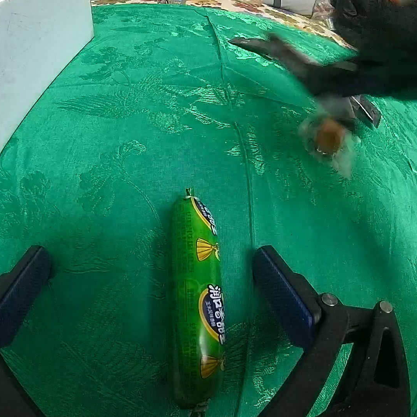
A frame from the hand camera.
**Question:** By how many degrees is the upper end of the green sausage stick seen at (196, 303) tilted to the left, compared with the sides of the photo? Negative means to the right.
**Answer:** 0

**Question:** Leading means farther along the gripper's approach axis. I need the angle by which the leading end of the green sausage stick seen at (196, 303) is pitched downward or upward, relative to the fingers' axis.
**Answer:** 41 deg up.

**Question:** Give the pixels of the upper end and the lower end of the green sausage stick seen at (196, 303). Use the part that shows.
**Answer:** (192, 188) and (192, 414)

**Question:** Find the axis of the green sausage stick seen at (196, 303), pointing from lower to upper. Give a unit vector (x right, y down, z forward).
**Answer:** (-0.08, -0.89, 0.44)

